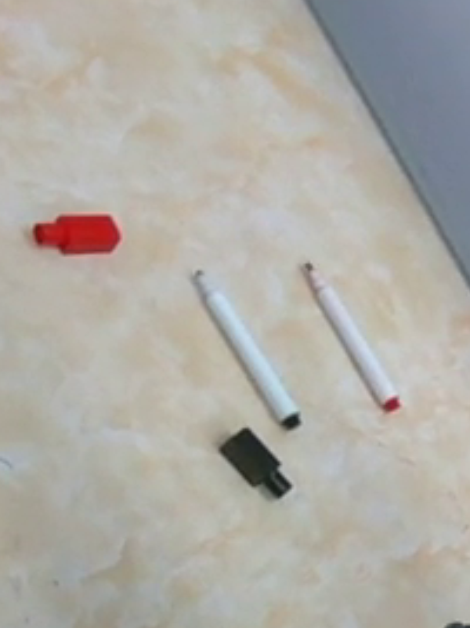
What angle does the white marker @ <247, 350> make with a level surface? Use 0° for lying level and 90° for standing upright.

1°.

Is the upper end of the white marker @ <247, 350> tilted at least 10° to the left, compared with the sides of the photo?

Yes.

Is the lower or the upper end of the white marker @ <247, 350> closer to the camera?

Lower.

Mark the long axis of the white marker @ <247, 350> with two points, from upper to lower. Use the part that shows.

<196, 271> and <295, 426>

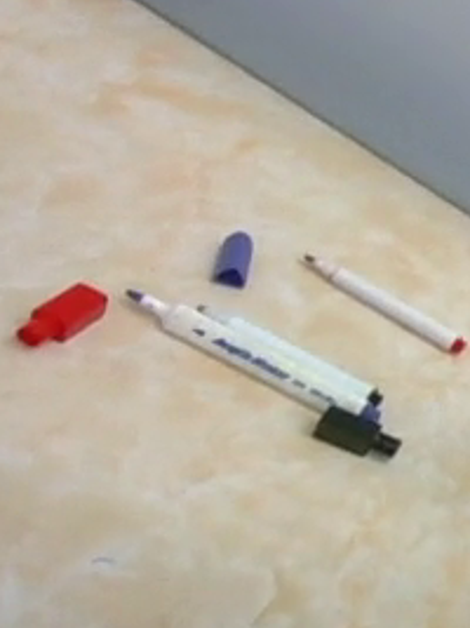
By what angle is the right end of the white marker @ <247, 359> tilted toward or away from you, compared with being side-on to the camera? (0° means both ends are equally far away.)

Toward by 14°.

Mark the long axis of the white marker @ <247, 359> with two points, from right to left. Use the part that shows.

<355, 419> and <128, 292>

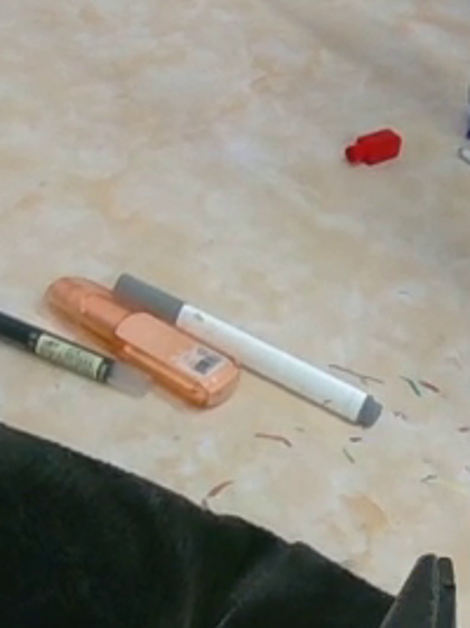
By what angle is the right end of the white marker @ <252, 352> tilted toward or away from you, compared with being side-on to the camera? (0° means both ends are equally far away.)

Toward by 16°.

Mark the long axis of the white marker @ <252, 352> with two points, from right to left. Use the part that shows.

<379, 418> and <117, 281>

